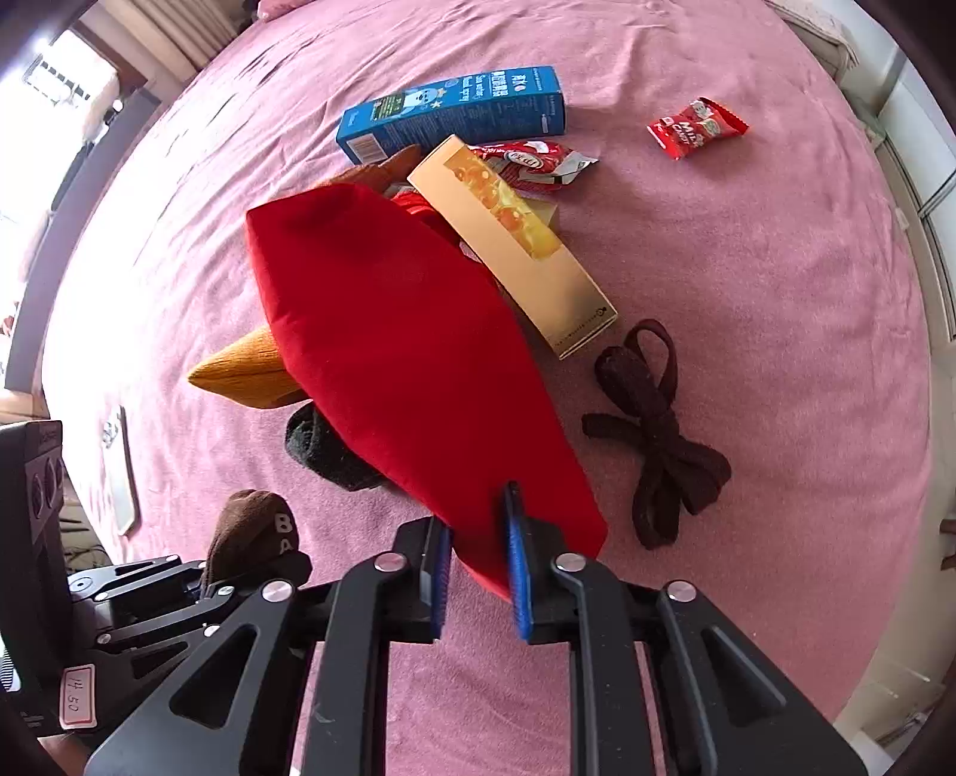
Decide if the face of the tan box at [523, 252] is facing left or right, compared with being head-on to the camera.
left

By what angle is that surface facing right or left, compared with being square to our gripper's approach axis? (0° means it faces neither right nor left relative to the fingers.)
left by 17°

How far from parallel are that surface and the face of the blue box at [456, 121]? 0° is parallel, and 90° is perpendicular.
69°

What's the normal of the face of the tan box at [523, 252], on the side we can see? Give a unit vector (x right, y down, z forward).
[-0.29, 0.17, -0.94]

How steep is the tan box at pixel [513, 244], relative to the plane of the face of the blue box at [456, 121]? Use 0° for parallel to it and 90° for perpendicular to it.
53°

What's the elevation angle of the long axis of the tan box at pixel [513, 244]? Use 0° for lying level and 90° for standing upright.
14°

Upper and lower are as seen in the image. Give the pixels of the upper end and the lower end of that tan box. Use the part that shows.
[429, 153] and [590, 342]

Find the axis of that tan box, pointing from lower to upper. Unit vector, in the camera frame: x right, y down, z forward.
[-0.59, -0.81, 0.04]

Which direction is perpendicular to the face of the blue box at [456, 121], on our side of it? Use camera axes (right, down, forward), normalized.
[0.01, 0.98, -0.20]

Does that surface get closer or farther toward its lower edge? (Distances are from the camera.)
farther

